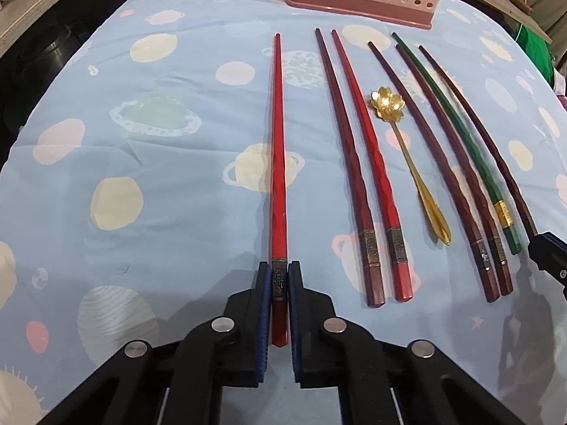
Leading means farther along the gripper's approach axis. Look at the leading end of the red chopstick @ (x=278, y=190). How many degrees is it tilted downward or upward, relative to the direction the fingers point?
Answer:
44 degrees up
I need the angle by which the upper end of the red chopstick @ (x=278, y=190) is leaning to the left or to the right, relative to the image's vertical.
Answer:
0 degrees
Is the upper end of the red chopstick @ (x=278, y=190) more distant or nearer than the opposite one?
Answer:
More distant
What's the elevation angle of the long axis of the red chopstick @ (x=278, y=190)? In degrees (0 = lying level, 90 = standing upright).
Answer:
3 degrees
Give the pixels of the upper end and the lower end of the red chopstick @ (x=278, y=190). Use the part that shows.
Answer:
(x=277, y=33) and (x=279, y=347)
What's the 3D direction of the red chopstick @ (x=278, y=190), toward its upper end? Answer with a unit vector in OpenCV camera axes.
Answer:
(-0.01, -0.89, 0.46)
